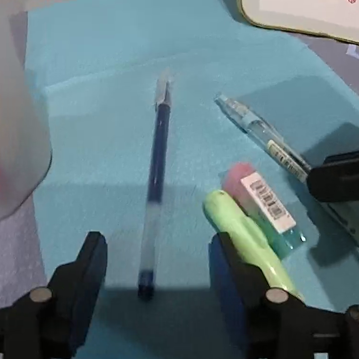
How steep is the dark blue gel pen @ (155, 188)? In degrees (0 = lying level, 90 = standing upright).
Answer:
2°.
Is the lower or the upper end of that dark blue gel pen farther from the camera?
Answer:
The upper end.
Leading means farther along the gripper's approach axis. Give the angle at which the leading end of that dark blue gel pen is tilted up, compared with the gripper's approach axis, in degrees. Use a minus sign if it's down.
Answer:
40
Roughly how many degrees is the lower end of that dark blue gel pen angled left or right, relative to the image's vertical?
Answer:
6° left.
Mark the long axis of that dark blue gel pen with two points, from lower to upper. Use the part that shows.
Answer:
(144, 300) and (166, 75)
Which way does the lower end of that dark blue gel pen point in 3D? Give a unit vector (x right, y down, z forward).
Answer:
x=-0.04, y=0.84, z=-0.53
